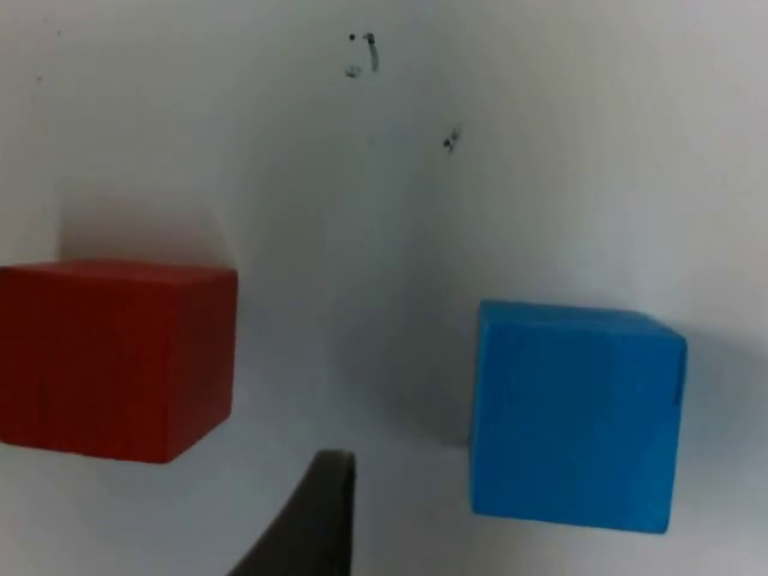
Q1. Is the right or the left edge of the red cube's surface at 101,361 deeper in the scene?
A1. The left edge.

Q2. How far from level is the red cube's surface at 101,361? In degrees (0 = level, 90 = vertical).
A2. 1°.

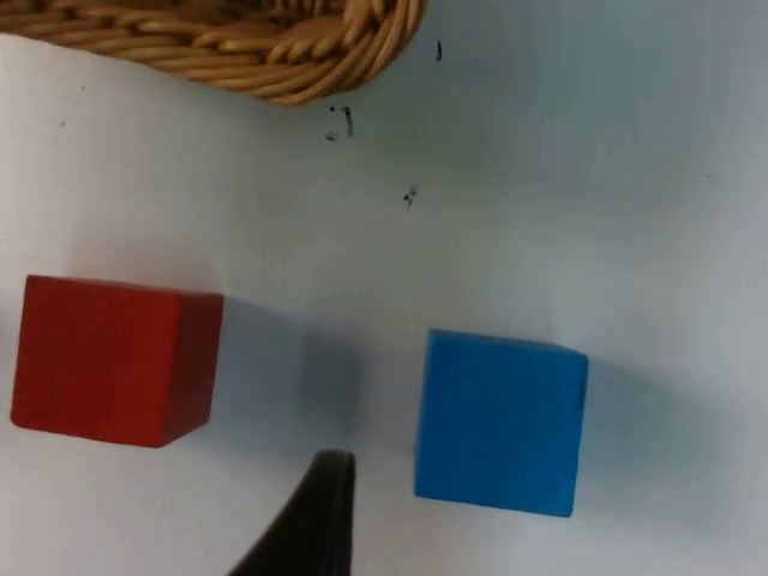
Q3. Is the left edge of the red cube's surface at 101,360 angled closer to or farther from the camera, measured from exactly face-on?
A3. Farther from the camera.

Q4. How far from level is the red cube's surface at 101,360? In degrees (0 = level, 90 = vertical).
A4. 1°.

